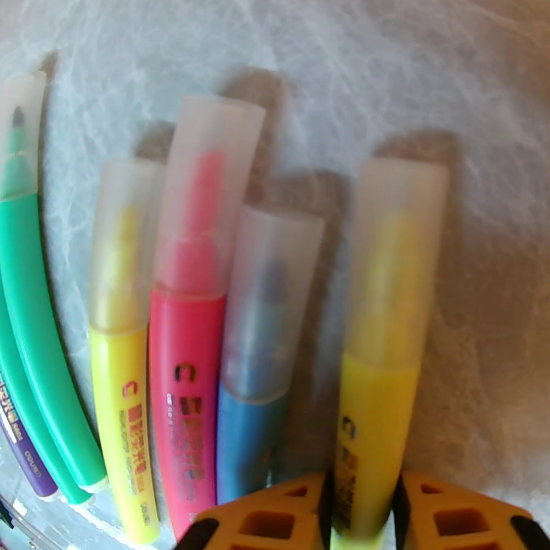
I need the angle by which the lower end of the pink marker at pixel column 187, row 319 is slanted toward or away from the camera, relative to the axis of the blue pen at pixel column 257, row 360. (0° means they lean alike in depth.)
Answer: Away from the camera by 3°.
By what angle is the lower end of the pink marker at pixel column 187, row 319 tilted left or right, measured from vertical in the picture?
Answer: Left by 5°.
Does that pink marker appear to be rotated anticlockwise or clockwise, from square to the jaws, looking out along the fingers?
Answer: Clockwise.
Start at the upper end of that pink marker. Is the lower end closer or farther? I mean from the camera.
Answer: Farther.
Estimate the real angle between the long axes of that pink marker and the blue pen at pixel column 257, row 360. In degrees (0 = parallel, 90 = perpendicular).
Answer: 3°.
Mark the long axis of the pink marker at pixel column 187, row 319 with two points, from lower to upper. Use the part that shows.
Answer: column 192, row 539 and column 228, row 99
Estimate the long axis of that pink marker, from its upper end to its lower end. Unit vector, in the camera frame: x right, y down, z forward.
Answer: [-0.18, 0.96, 0.22]
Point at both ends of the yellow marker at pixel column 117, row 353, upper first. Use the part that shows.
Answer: column 133, row 159 and column 148, row 543
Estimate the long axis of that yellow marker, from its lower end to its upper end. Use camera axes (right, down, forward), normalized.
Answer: [0.19, -0.95, -0.24]
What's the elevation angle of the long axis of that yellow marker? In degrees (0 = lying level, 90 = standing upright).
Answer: 3°.
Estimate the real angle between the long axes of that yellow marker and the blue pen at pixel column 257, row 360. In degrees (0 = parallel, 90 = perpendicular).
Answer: 5°.
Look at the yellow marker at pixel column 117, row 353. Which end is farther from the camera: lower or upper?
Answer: The lower end.
